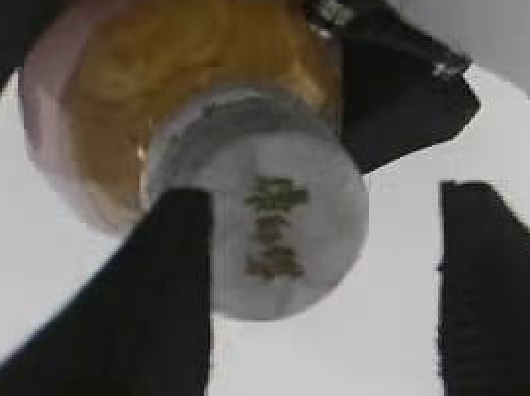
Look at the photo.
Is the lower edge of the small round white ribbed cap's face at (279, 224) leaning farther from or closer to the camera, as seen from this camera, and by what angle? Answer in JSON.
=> {"direction": "farther", "degrees": 25}
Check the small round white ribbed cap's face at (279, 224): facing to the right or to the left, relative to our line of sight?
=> right
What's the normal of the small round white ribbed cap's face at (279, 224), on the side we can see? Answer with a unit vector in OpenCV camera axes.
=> x=0.26, y=0.38, z=-0.89
